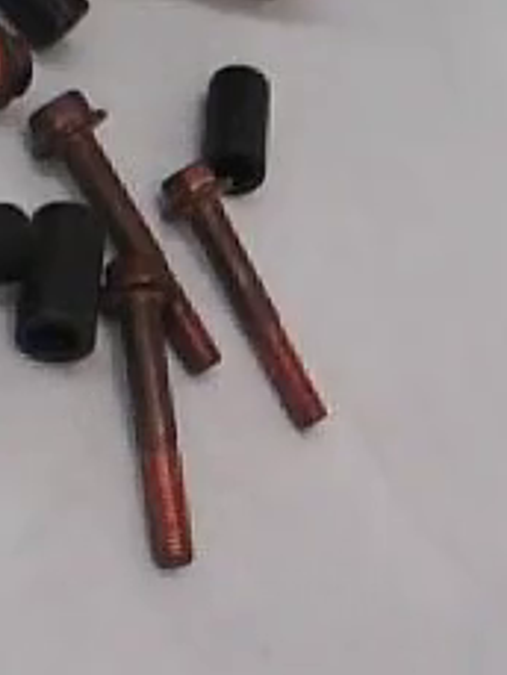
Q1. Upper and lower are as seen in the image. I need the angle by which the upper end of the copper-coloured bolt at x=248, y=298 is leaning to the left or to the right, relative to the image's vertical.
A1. 27 deg to the left

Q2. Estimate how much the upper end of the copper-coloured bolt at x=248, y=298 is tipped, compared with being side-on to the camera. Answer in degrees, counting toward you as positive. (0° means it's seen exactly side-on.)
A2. -2

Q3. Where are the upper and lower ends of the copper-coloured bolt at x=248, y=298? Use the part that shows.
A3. x=181, y=169 and x=314, y=425

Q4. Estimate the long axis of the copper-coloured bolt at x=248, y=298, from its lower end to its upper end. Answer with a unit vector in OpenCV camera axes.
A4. (-0.46, -0.89, 0.02)

